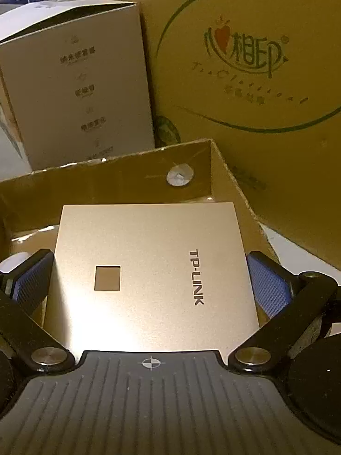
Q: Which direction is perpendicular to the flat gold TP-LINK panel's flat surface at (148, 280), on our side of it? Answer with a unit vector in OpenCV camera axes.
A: [0.03, -0.59, -0.80]
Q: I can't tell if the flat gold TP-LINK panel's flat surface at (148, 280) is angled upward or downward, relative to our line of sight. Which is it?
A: Up
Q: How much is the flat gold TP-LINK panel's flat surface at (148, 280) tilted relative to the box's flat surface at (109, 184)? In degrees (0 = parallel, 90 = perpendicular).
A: 81°
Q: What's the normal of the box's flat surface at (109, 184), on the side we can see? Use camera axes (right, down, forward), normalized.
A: [0.21, 0.69, -0.69]
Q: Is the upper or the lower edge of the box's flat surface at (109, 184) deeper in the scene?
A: Lower
